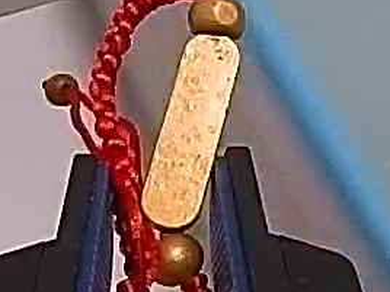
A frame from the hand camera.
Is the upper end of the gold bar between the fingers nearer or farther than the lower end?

Farther.

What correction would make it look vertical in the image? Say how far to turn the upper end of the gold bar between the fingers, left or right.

Turn it left by 16 deg.

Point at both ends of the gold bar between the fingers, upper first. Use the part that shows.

220,34 and 163,228

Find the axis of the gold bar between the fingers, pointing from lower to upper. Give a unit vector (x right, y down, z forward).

x=0.26, y=-0.90, z=0.35

